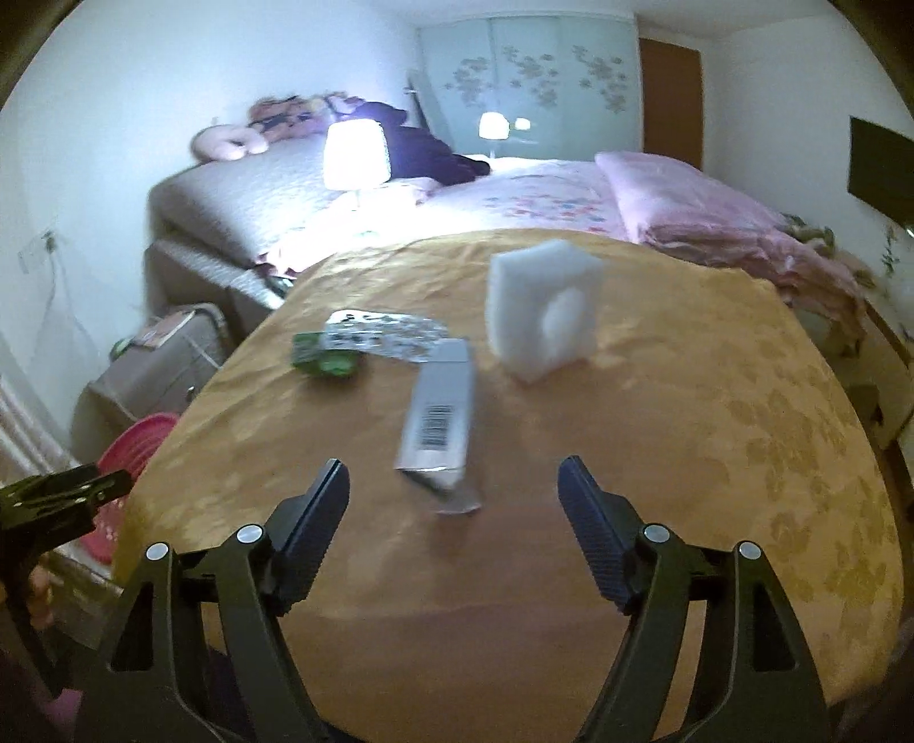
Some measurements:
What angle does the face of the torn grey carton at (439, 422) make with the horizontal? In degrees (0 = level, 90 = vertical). 1°
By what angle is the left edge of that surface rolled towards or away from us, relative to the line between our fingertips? 4° away
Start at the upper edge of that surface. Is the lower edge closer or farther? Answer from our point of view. closer
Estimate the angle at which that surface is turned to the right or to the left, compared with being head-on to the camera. 8° left
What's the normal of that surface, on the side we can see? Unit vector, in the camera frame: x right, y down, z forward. x=-0.07, y=-0.74, z=-0.67
